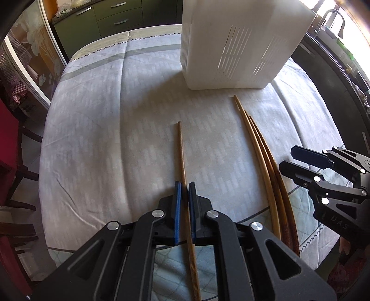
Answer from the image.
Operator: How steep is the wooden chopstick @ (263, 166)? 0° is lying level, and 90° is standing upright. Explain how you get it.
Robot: Ends: upper (234, 95); lower (277, 240)
Axis, lower to upper (right, down, forward): x=-0.21, y=-0.92, z=0.32
Up: x=0.08, y=-0.34, z=-0.94
Result: 0°
